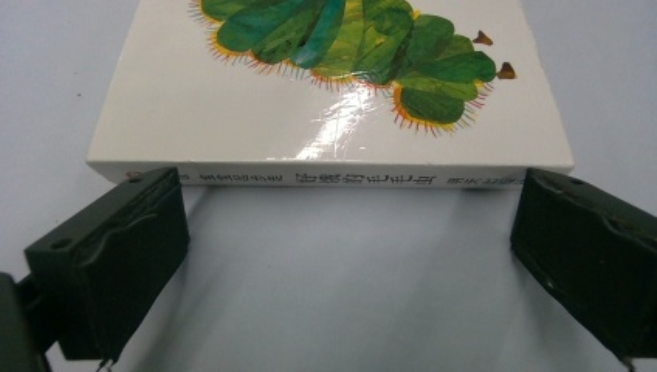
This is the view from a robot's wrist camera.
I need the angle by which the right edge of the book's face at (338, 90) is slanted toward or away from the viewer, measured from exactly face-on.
Away by 3 degrees
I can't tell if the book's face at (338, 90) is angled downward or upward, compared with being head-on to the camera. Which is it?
Up
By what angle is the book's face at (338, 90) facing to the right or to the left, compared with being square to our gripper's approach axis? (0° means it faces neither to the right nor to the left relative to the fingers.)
Right by 1 degree
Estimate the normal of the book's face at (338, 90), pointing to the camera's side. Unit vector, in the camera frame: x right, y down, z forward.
(0.02, -0.38, -0.92)
